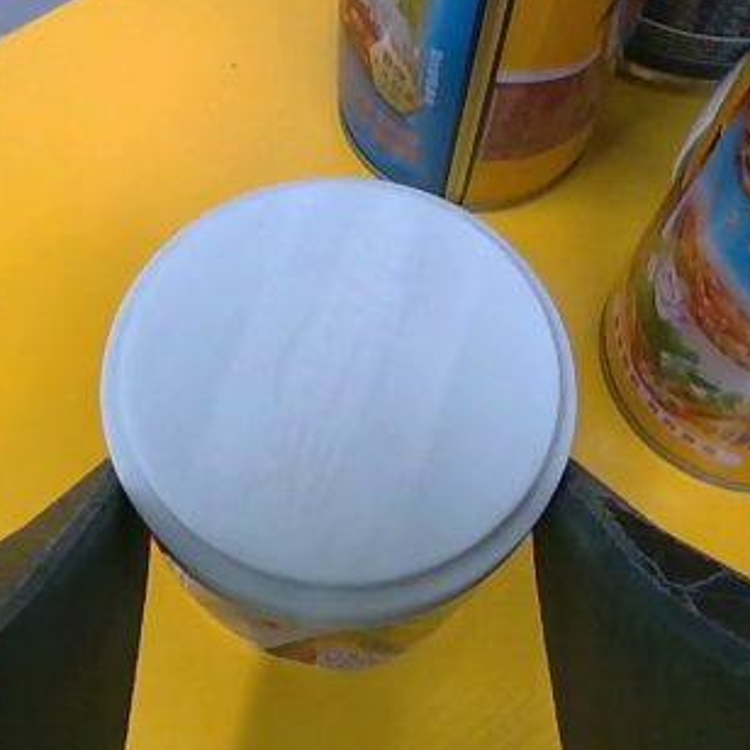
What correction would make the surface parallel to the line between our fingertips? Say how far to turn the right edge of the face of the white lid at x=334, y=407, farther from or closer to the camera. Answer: 0°
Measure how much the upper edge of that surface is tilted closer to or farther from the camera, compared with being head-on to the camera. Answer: Farther by 11°
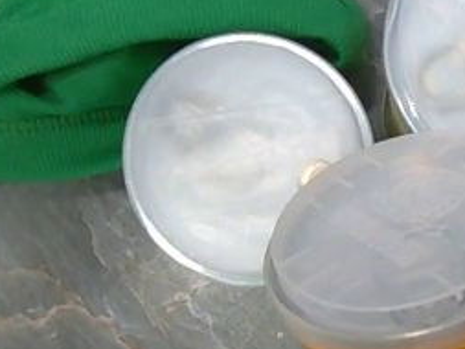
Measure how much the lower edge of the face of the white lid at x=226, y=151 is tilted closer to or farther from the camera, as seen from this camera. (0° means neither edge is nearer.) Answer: Closer by 12°
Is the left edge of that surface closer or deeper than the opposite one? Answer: Deeper
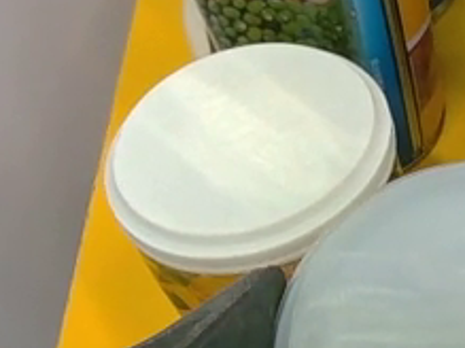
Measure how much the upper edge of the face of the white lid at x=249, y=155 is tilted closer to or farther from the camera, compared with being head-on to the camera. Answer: Farther by 43°
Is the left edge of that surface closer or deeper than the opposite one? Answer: Deeper
